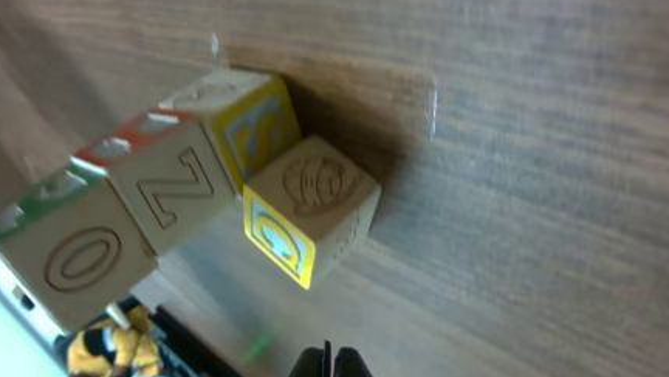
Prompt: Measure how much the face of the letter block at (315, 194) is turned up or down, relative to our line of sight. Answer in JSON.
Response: {"direction": "up", "degrees": 37}

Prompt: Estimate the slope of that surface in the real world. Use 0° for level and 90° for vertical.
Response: 88°.

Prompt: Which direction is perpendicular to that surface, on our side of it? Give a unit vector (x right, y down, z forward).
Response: [0.03, -0.62, -0.79]

